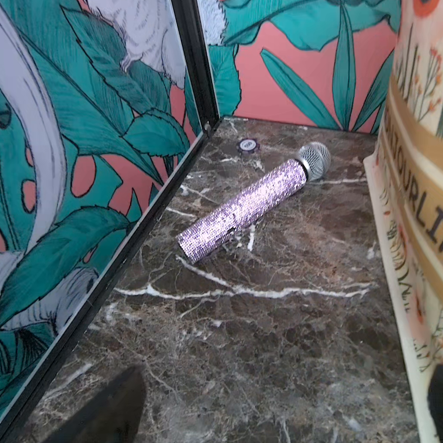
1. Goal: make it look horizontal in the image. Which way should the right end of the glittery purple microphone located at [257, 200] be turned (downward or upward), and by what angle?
Turn it downward by 36°
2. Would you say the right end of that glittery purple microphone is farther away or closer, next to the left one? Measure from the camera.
Farther away
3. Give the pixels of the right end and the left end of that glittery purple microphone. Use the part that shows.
[327, 149] and [184, 253]
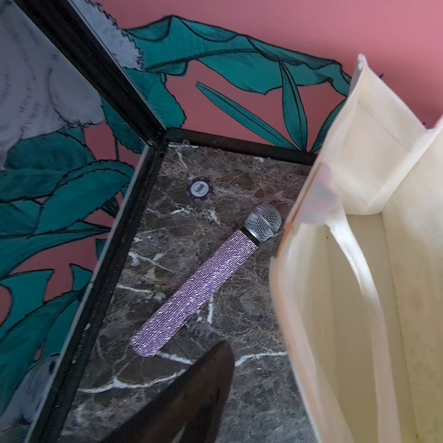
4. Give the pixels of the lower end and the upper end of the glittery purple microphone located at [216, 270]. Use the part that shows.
[136, 352] and [276, 209]
